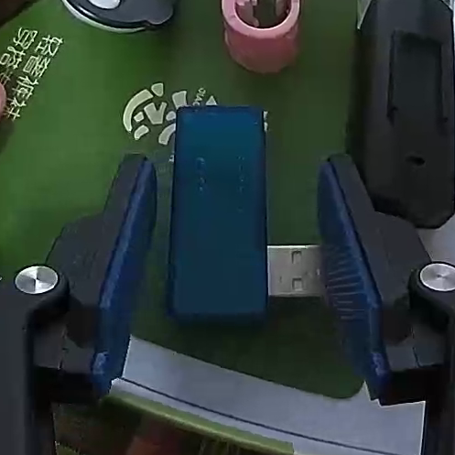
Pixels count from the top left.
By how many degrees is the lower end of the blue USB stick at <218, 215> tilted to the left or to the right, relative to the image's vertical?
to the right by 2°

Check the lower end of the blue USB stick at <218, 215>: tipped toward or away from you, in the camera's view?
toward me

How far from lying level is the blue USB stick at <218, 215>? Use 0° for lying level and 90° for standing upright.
3°

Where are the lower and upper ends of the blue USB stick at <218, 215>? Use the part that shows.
<221, 325> and <215, 104>

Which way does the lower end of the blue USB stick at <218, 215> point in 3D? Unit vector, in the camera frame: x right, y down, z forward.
x=0.03, y=0.96, z=-0.27

